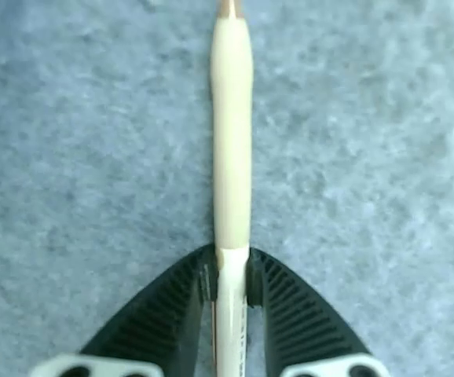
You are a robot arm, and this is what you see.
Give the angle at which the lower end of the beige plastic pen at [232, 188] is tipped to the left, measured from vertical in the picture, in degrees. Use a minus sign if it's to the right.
0

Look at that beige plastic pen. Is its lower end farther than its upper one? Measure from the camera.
Yes

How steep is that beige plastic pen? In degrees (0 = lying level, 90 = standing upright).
2°

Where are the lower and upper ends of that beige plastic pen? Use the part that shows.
[231, 376] and [232, 0]

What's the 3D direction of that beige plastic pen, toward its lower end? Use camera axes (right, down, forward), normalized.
[0.00, 0.93, 0.36]

